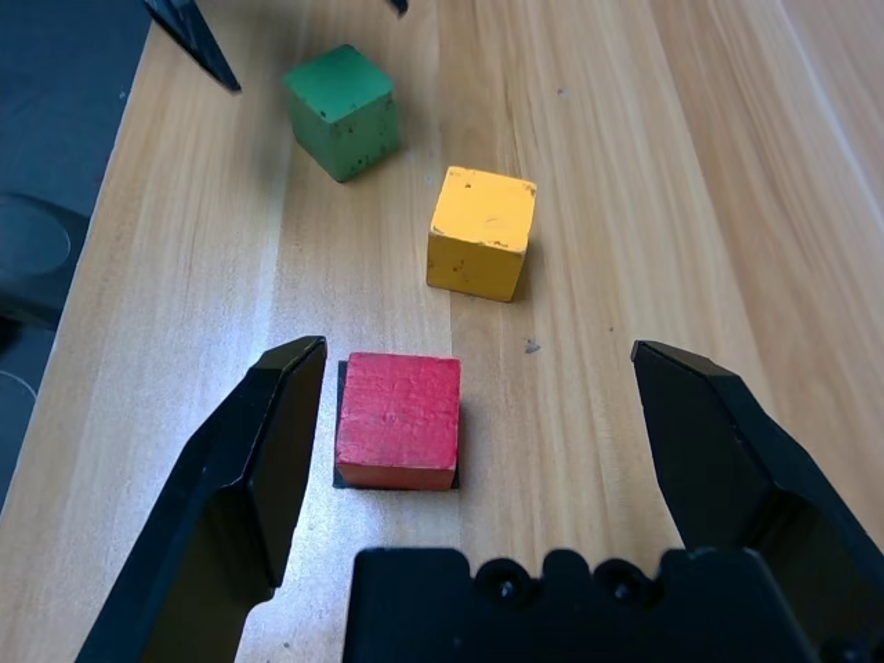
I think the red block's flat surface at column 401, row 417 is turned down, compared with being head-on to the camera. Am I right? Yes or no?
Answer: no
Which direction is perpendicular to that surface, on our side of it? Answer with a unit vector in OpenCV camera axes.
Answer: x=0.04, y=-0.38, z=-0.93
